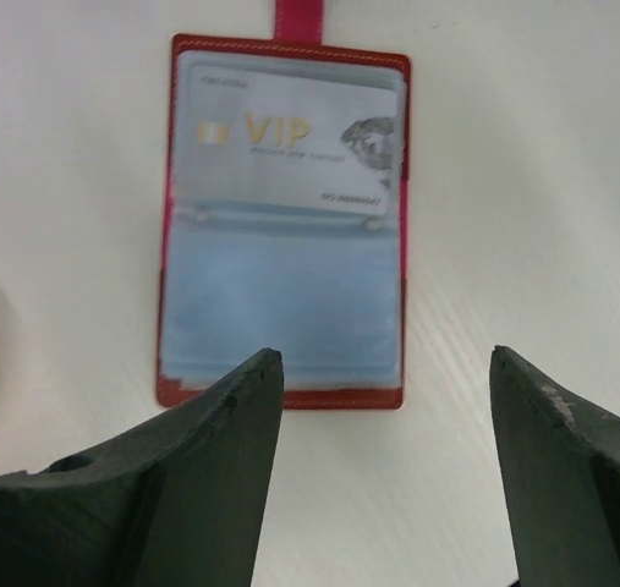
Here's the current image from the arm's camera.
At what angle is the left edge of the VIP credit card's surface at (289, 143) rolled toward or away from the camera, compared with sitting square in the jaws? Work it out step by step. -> Normal (right, down, forward): (-0.03, -0.03, -1.00)
Line between the fingertips: (0.99, -0.01, -0.15)
Result: Toward by 7°
